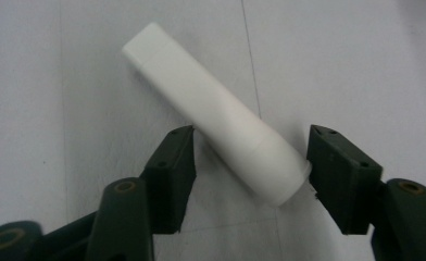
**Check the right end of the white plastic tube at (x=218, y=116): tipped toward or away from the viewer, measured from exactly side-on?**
toward

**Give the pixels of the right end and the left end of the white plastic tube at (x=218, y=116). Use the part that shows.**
(x=294, y=192) and (x=136, y=34)

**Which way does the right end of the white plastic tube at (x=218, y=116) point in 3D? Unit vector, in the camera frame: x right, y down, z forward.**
[0.70, 0.71, -0.11]

